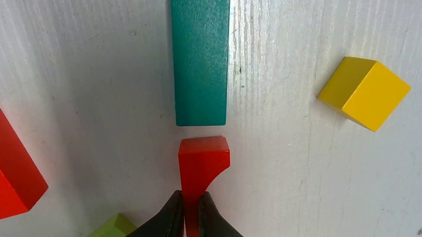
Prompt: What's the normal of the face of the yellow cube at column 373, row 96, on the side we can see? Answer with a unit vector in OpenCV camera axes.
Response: x=0.11, y=0.26, z=-0.96

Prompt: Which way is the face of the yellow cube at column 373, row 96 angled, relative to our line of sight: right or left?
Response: right

